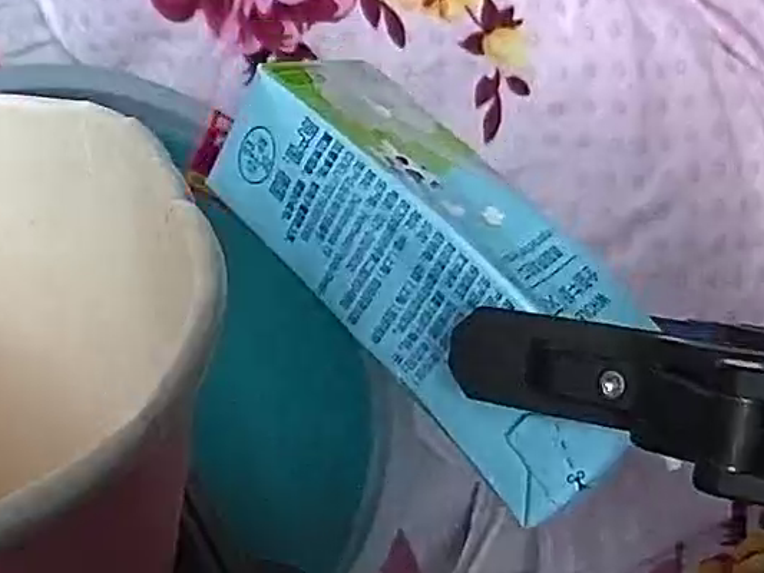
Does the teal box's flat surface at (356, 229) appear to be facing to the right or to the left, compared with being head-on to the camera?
to the left
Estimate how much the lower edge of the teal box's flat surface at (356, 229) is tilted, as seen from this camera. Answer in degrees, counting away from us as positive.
13
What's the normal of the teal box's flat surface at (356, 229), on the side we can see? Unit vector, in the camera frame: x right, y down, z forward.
(-0.46, 0.24, -0.85)
